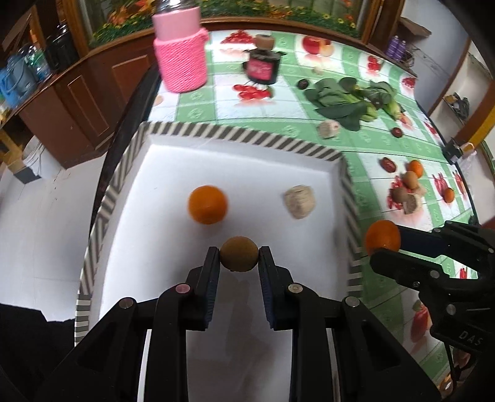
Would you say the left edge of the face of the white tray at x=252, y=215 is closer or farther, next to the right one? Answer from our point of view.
closer
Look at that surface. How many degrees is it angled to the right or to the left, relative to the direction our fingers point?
5 deg right
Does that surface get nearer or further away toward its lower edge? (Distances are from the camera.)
nearer
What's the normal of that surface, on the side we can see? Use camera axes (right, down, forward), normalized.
[0.13, -0.43, -0.89]
